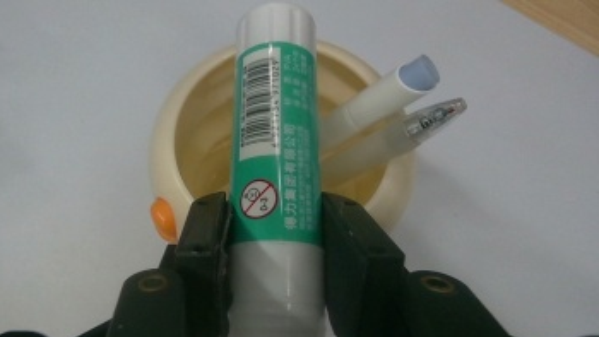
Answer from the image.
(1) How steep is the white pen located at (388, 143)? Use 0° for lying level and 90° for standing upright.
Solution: 52°
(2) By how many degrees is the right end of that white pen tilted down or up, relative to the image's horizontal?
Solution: up by 28°
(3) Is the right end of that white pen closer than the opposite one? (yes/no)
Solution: yes
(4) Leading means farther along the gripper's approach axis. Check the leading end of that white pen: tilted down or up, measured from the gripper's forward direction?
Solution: down
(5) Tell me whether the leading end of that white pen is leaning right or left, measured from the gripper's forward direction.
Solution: left
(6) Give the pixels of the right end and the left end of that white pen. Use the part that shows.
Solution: (464, 102) and (322, 179)
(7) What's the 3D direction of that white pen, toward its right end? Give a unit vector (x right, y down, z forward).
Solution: (0.66, -0.40, -0.63)
